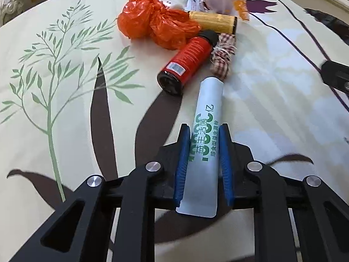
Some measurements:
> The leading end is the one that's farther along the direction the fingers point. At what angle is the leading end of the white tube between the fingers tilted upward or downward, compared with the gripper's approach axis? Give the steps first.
Ends: upper (x=210, y=77); lower (x=198, y=216)
Axis, lower to upper (right, down, forward): [0.16, -0.92, 0.37]
Fingers: [0.13, -0.49, 0.86]
Result: 38° upward.
